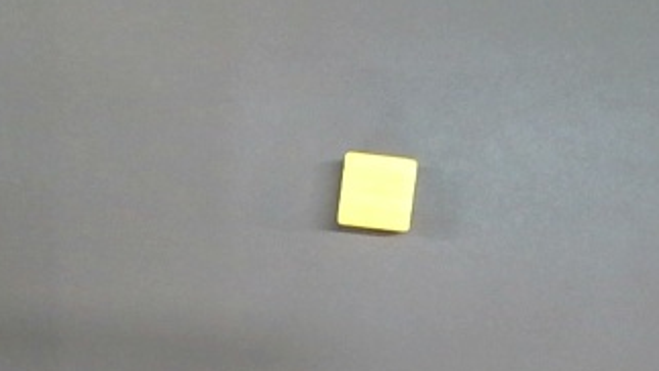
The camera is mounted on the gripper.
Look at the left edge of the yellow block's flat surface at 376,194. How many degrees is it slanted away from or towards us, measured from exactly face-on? 1° away from us
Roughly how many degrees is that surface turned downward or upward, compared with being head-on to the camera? 3° upward
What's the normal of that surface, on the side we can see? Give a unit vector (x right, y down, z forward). (-0.08, -0.06, -1.00)
